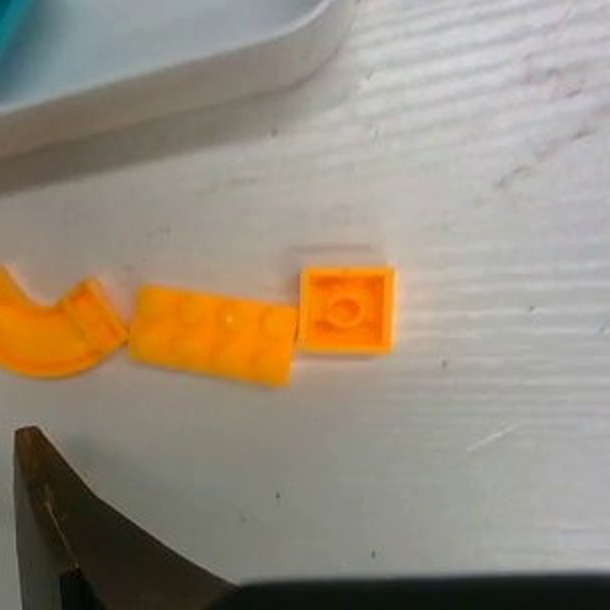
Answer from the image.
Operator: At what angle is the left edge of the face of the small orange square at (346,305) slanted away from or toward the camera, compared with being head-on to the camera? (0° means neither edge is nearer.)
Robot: away by 5°
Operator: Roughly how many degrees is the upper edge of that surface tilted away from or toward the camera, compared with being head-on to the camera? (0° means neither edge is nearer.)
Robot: toward by 2°
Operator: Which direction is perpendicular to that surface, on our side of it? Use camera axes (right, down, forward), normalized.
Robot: (-0.13, 0.03, -0.99)
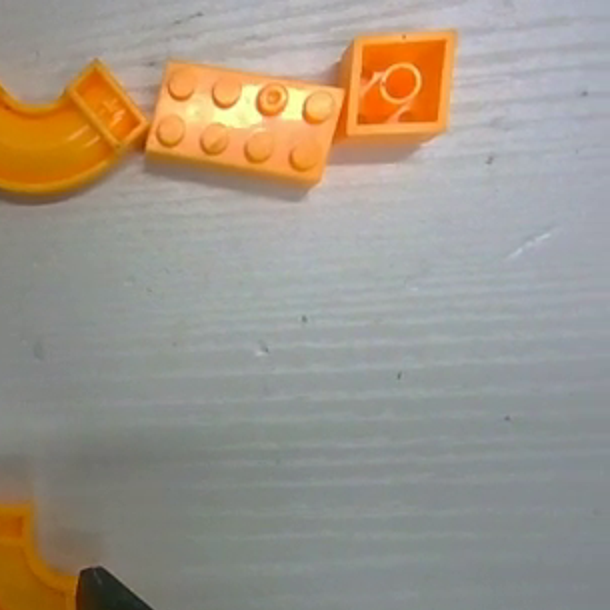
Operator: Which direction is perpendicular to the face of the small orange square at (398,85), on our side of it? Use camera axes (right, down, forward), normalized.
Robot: (0.03, -0.03, -1.00)
